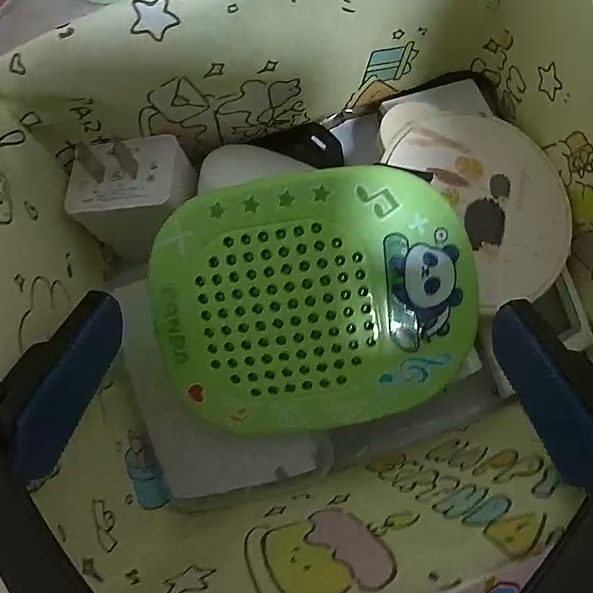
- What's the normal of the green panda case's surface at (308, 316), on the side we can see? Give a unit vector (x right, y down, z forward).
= x=-0.02, y=0.15, z=-0.99
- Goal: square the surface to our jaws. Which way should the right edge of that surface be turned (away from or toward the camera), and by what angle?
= turn it away from the camera by 1°
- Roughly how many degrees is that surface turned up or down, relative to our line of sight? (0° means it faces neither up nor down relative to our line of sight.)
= down by 11°
